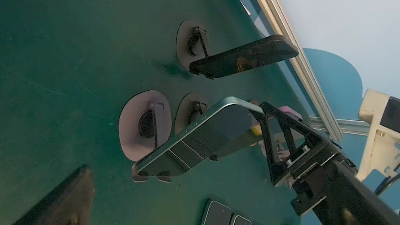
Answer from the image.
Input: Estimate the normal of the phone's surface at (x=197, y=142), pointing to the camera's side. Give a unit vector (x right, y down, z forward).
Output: (0.24, 0.83, -0.50)
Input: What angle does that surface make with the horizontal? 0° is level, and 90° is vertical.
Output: 54°
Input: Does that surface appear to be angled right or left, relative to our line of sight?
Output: Right
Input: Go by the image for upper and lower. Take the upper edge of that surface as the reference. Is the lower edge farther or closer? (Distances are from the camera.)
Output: Farther
